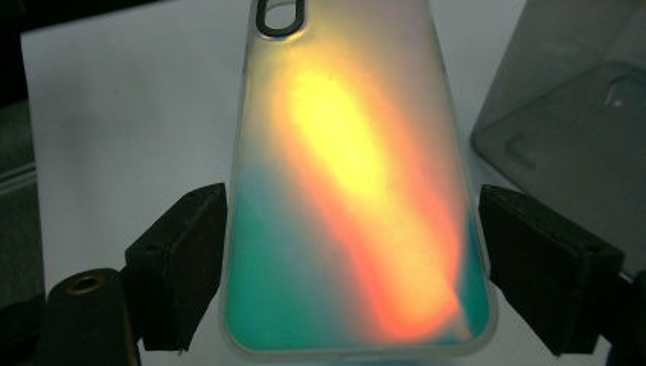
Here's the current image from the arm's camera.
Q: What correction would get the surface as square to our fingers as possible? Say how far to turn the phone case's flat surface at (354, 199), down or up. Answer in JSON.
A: {"turn": "down", "degrees": 38}
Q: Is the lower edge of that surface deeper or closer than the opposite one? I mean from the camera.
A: closer
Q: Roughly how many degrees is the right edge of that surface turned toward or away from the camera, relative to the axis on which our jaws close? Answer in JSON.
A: {"direction": "toward", "degrees": 1}
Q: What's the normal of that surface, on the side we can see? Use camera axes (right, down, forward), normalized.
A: x=0.00, y=-0.34, z=-0.94
